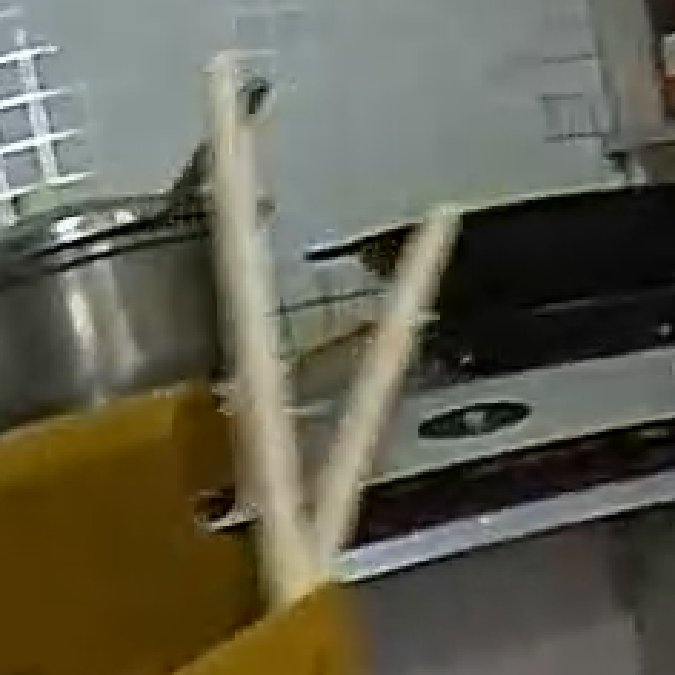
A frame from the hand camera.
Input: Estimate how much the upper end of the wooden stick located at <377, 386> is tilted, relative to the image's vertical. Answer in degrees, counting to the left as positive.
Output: -20
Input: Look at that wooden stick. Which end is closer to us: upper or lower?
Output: the lower end
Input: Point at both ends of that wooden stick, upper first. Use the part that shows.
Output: <445, 203> and <314, 572>
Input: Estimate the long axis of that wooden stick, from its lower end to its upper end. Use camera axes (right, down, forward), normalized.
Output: x=0.28, y=-0.91, z=0.30
